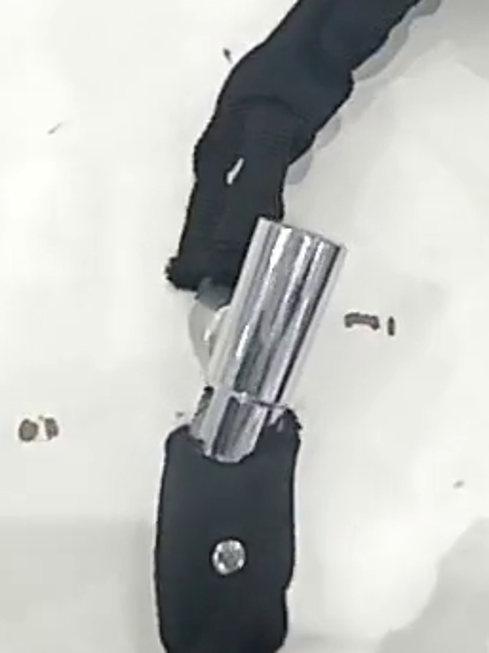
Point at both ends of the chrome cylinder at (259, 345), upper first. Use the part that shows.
(307, 230) and (211, 458)
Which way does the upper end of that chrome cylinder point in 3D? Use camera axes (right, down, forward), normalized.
[0.38, -0.92, -0.10]
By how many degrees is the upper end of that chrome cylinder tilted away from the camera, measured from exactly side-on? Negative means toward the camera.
-7
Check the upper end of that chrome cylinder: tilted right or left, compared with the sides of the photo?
right
